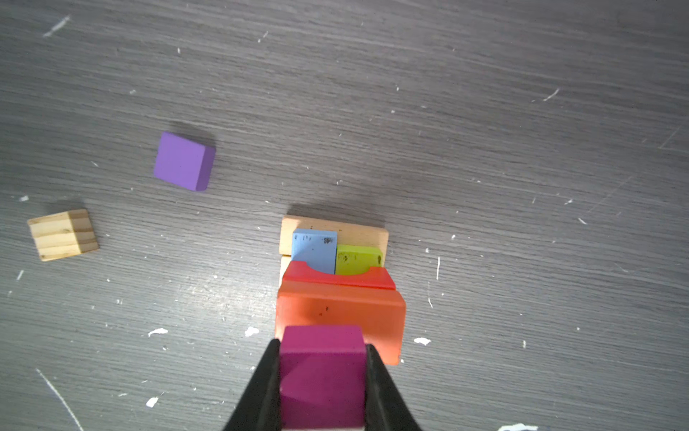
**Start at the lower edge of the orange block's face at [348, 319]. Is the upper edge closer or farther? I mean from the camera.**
Closer

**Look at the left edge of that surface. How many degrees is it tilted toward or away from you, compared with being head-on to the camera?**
Toward by 4 degrees

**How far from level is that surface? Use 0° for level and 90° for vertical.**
1 degree

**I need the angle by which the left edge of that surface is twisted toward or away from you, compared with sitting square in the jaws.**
Away by 1 degree

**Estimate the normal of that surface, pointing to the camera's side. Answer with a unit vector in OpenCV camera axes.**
[0.05, 0.12, -0.99]

